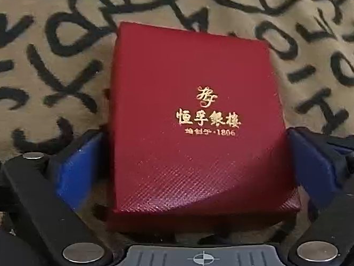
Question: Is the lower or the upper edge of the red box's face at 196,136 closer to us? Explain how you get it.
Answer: Normal (right, down, forward): (0.22, -0.37, -0.90)
Result: the lower edge

